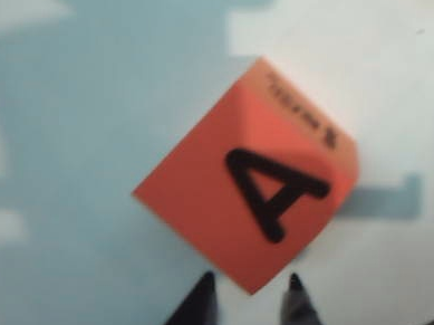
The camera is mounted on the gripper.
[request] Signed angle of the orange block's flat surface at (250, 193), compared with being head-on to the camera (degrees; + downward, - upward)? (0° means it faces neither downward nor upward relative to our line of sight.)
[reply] 23
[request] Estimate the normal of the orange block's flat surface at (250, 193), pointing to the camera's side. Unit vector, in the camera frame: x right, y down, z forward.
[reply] x=-0.22, y=0.33, z=-0.92
